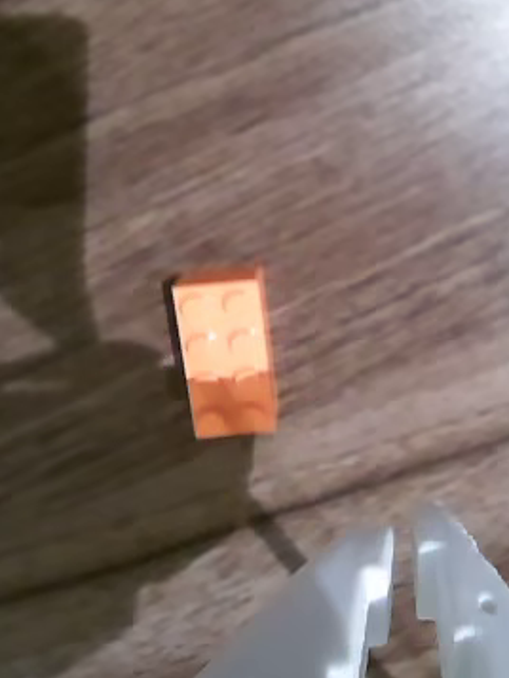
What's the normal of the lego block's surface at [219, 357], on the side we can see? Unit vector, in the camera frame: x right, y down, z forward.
x=0.00, y=0.35, z=-0.94
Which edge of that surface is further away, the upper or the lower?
lower
